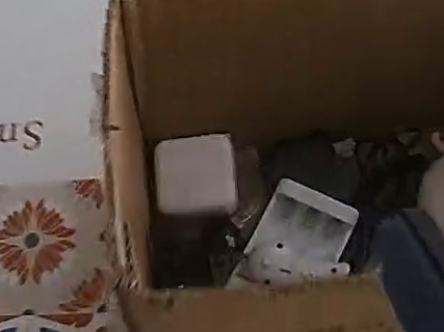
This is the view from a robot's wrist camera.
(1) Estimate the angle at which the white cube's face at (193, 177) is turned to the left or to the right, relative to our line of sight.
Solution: 8° left
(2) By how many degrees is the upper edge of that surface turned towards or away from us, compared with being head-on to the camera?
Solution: 28° away
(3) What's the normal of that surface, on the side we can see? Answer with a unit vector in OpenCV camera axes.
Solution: x=-0.09, y=-0.48, z=-0.87
